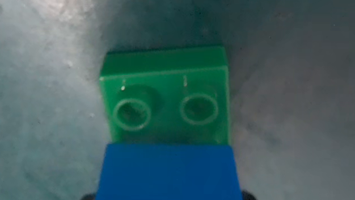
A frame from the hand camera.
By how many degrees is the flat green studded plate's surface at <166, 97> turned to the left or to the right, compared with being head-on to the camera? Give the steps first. Normal (right, down, forward): (0.00, 0.51, -0.86)
Result: 2° left
